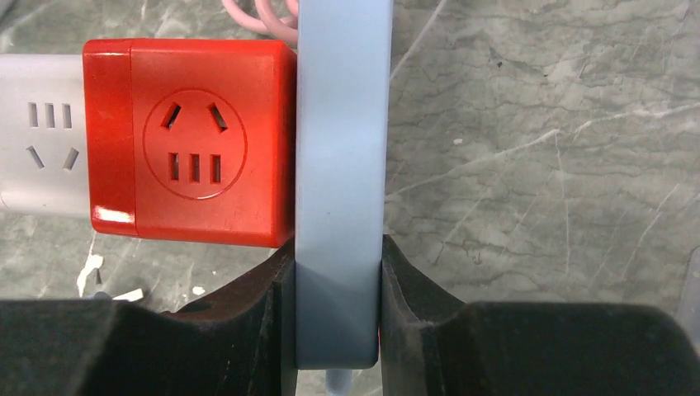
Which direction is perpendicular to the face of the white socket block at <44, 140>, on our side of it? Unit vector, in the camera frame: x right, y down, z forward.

x=-0.15, y=0.17, z=-0.97

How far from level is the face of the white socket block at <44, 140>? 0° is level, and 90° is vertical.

13°

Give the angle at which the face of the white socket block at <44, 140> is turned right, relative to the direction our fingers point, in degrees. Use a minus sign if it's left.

-10

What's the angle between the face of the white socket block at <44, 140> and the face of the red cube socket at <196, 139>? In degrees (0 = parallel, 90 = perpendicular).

4°

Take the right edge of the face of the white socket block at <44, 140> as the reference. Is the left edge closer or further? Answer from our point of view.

Further

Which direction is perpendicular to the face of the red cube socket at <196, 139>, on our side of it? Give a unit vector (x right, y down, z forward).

x=-0.09, y=0.13, z=-0.99

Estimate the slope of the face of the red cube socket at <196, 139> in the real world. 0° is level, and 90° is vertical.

12°

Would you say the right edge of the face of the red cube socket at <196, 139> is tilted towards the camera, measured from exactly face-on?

Yep

